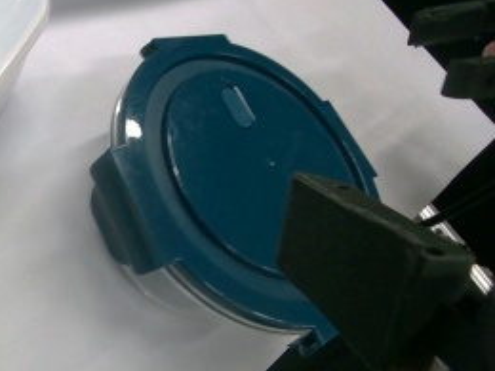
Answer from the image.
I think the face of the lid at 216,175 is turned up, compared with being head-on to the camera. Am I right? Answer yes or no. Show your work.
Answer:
Normal (right, down, forward): x=0.62, y=-0.42, z=-0.66
Result: Yes
